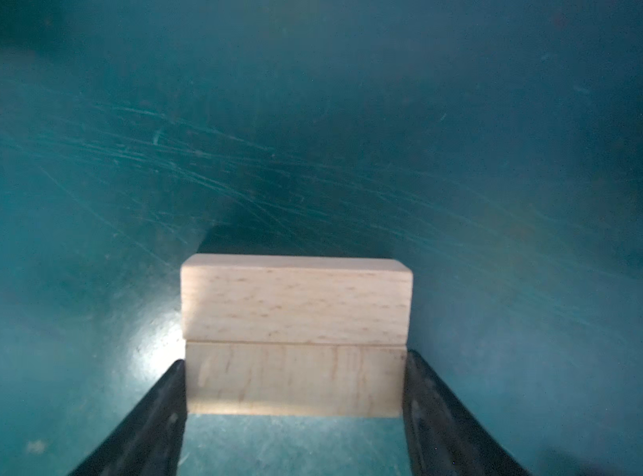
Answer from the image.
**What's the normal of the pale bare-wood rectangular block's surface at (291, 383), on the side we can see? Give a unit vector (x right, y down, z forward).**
(0.17, 0.12, -0.98)

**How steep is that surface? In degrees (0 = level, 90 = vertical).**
5°

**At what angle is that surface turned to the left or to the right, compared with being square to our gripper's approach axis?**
to the right by 1°

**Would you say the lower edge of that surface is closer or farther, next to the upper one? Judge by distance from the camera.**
farther

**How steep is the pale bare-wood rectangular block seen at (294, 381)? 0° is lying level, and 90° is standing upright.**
1°

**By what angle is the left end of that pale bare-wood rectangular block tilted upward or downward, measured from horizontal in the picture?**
0°

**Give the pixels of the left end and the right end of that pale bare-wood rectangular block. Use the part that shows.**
(180, 381) and (411, 382)

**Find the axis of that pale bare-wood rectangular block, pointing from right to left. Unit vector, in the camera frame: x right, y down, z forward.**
(-0.98, -0.02, -0.17)

